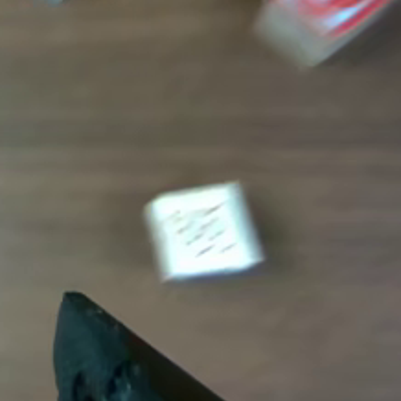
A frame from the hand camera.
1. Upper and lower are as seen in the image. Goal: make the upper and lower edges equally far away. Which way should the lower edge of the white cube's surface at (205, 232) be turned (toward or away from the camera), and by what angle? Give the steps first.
Normal (right, down, forward): (0.07, -0.17, -0.98)
Result: turn it away from the camera by 7 degrees
